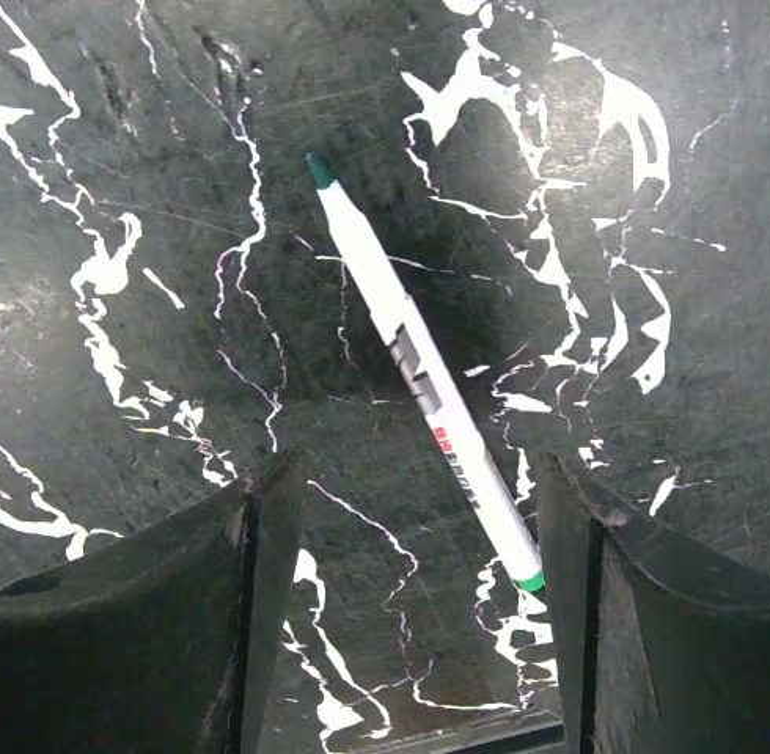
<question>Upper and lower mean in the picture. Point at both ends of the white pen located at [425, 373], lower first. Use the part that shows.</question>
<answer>[538, 589] and [310, 152]</answer>
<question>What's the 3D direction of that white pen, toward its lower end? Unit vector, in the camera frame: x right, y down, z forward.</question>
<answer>(0.44, 0.78, 0.44)</answer>
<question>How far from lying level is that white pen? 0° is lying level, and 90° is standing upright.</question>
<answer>2°</answer>
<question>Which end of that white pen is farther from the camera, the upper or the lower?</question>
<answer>the lower end</answer>
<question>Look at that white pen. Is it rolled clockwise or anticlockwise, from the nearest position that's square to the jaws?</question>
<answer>anticlockwise</answer>
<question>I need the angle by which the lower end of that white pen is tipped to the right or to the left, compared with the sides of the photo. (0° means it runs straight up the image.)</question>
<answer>to the right by 28°</answer>
